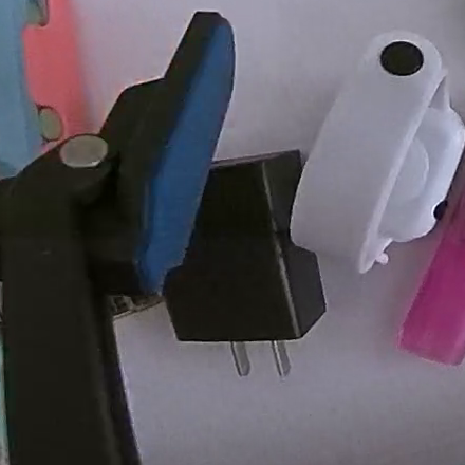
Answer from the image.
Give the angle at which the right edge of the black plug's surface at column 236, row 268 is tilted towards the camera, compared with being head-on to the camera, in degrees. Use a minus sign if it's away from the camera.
24
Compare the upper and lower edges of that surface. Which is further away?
the lower edge
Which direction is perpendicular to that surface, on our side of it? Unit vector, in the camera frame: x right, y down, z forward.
[-0.39, 0.28, -0.88]
